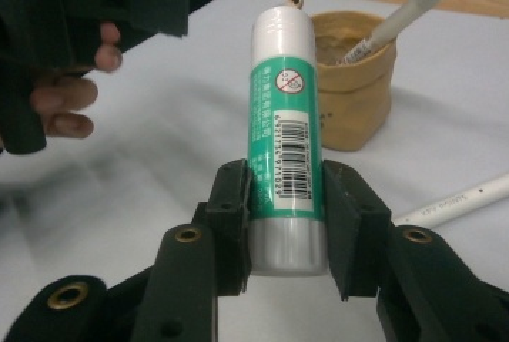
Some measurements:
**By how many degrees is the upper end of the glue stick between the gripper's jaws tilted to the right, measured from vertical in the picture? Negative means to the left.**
-2

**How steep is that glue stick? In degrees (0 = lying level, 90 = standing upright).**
19°

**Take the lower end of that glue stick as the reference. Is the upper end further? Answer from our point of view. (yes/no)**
yes

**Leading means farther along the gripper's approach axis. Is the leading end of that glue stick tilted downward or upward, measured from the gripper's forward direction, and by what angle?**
50° up

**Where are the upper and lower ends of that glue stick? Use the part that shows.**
[279, 6] and [287, 275]

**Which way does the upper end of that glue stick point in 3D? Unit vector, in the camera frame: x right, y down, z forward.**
(0.01, -0.93, 0.37)

